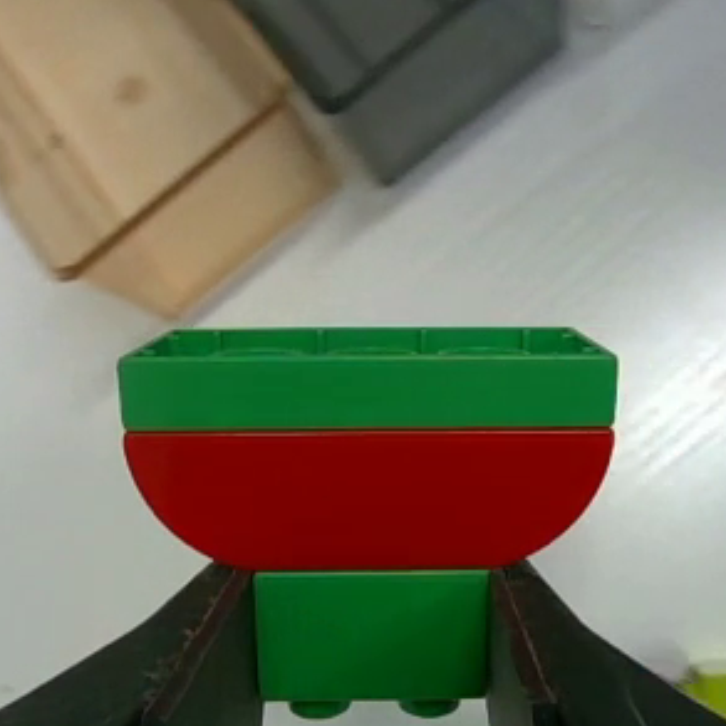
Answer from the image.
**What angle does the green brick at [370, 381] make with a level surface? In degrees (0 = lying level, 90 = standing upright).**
14 deg

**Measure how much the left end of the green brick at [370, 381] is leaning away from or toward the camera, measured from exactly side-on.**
toward by 1 deg

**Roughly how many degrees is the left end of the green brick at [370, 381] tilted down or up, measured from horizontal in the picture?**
down by 2 deg

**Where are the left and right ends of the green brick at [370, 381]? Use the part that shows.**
[120, 388] and [615, 374]

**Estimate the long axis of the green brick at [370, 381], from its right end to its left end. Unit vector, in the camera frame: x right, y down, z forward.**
(-1.00, 0.03, -0.01)

